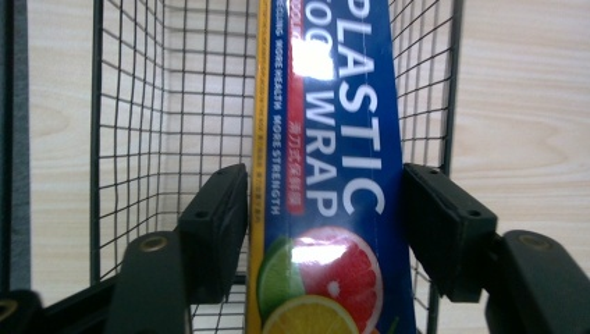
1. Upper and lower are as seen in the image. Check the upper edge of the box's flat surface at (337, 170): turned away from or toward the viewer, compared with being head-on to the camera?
away
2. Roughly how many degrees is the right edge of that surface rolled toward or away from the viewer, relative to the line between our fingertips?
away by 7°
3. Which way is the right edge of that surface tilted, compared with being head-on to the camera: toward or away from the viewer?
away
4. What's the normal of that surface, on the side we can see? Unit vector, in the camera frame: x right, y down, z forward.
(0.12, -0.24, -0.96)
